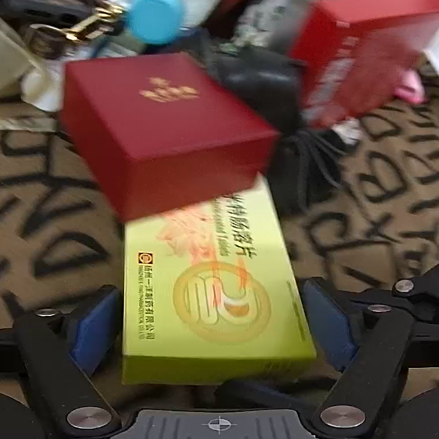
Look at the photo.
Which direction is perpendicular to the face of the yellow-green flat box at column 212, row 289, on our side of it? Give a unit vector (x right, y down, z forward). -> x=0.18, y=-0.61, z=-0.77
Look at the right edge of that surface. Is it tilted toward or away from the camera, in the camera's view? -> Away from the camera.
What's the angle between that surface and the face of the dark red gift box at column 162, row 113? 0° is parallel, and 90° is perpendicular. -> 5°.
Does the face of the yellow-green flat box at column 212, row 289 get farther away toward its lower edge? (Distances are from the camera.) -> Nope.
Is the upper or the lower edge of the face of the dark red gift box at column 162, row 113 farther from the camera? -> The upper edge.
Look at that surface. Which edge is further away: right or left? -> The right edge.
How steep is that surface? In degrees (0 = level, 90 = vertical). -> 9°.
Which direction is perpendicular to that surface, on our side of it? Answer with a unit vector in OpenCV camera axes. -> x=0.21, y=-0.67, z=-0.71
